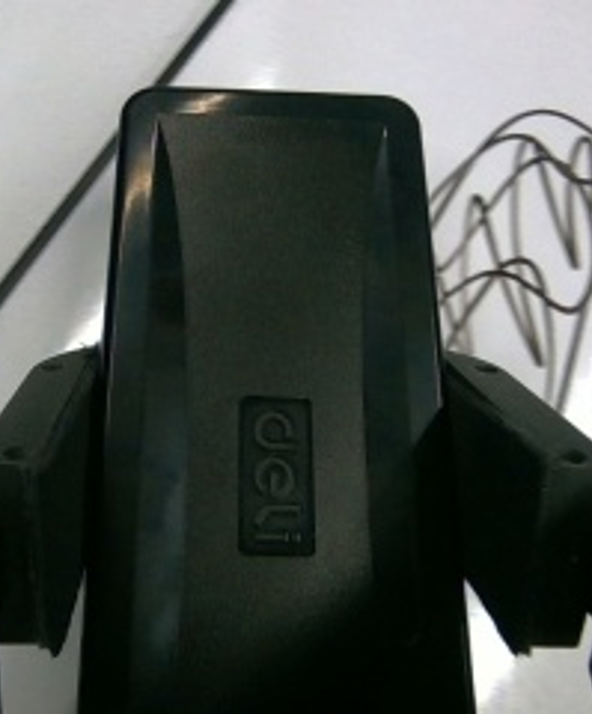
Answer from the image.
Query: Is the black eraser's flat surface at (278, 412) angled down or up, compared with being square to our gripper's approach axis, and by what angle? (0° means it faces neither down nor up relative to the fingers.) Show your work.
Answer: Normal (right, down, forward): x=0.16, y=-0.34, z=-0.93
Fingers: x=-0.13, y=-0.32, z=0.94
Result: 38° up
